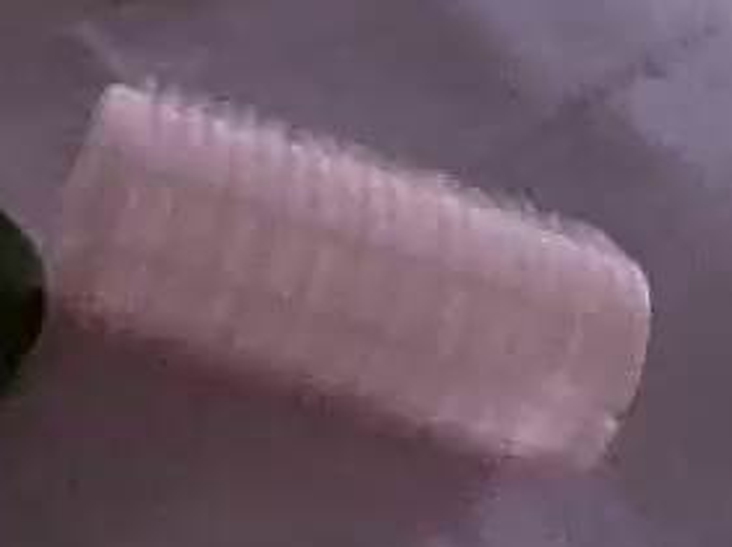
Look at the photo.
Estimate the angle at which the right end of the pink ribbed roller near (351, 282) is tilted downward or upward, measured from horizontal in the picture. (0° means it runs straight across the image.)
19 deg down.
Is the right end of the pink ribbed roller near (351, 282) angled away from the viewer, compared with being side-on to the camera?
Yes.
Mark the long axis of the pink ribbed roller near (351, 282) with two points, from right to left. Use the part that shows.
(640, 386) and (55, 184)
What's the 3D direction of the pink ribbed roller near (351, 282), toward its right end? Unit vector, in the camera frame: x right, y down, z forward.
x=0.93, y=0.30, z=0.23
